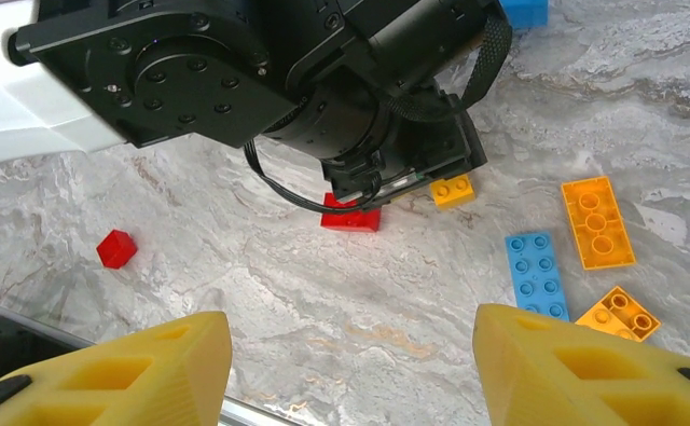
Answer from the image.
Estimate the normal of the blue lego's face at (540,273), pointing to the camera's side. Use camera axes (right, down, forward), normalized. x=-0.45, y=-0.24, z=-0.86
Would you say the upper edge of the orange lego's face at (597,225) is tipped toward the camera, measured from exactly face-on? No
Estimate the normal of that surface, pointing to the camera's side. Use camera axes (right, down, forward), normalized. x=-0.45, y=-0.28, z=-0.85
